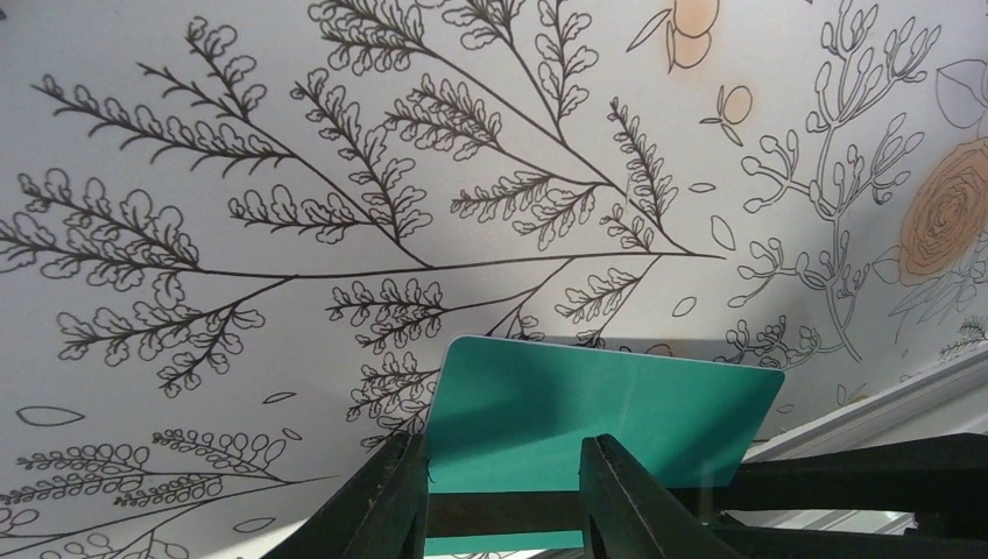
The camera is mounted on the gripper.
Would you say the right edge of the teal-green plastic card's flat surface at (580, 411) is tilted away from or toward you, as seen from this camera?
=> away
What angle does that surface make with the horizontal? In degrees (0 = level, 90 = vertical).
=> 3 degrees
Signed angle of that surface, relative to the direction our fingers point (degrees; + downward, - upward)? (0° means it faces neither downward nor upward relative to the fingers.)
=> -2
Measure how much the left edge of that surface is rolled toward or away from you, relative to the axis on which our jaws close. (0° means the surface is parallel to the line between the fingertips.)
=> toward by 21 degrees
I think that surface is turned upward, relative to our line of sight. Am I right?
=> no
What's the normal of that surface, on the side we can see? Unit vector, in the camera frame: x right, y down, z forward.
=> (0.34, 0.36, -0.87)
